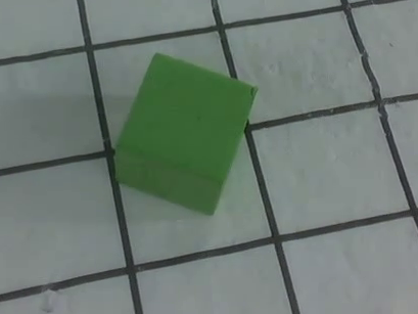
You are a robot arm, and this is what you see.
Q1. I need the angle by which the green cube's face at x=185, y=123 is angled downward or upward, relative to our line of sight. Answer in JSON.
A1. {"direction": "up", "degrees": 21}

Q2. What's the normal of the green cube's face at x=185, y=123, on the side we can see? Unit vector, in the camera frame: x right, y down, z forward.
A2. (0.07, -0.32, -0.94)

